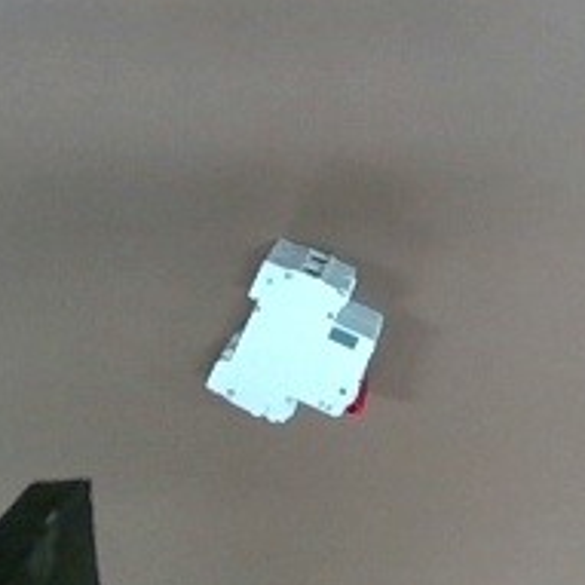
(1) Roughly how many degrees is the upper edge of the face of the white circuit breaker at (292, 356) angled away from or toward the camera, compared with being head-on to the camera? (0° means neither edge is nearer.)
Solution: toward by 21 deg
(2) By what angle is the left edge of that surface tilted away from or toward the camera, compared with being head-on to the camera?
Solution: away by 12 deg
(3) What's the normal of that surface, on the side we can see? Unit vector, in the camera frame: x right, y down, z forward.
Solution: (-0.19, 0.30, -0.93)
